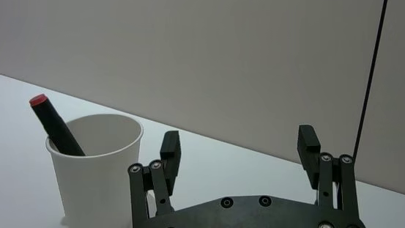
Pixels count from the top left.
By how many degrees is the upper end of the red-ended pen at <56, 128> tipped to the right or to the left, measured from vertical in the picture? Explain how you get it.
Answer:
Ends: upper <35, 96>; lower <77, 159>
Result: 34 degrees left
